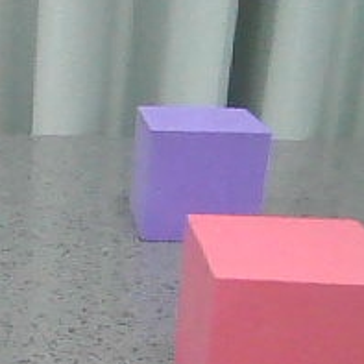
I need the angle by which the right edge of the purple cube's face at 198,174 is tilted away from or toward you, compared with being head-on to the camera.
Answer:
8 deg away
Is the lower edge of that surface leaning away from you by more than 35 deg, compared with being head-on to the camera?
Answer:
No
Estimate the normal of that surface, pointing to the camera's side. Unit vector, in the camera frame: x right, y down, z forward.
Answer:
x=0.11, y=0.32, z=-0.94
